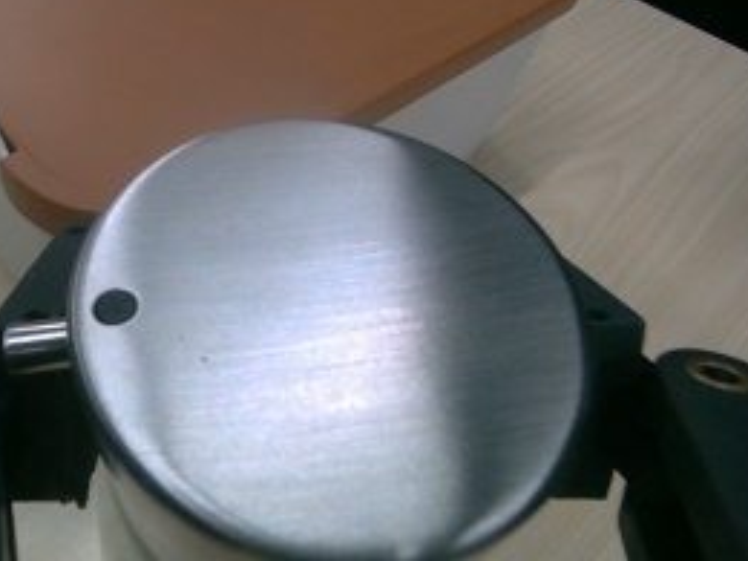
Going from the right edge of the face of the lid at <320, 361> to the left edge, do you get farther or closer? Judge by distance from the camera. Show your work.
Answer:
Normal (right, down, forward): (0.20, -0.58, -0.79)
Result: Closer
